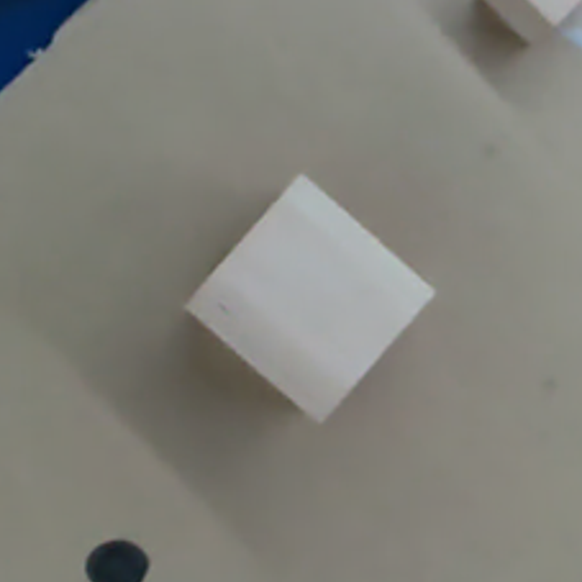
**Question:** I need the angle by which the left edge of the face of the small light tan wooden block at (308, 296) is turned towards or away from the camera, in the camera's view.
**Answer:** towards by 5 degrees

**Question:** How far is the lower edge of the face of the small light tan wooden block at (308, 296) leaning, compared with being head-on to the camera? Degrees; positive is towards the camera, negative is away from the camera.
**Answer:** 0

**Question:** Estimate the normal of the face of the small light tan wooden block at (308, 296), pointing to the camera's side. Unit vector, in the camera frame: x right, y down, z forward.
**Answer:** x=0.07, y=0.00, z=-1.00

